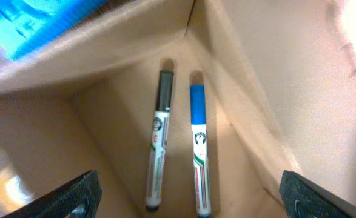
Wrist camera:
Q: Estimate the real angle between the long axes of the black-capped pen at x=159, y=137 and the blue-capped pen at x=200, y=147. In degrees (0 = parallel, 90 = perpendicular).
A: 10°
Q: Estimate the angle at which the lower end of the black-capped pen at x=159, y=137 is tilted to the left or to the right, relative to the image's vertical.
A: To the left by 7°
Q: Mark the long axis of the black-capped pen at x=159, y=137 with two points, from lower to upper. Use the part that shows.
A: x=151, y=211 and x=167, y=71
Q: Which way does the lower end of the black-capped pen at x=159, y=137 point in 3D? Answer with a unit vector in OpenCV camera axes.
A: [-0.12, 0.99, 0.05]
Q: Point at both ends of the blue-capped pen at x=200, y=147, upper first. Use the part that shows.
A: x=196, y=84 and x=204, y=217
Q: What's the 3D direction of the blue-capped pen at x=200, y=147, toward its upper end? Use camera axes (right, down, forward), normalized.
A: [-0.06, -1.00, -0.05]
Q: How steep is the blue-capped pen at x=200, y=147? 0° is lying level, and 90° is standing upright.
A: 2°
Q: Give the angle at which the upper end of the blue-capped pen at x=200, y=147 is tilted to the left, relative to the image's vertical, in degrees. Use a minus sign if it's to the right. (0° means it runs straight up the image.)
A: 3
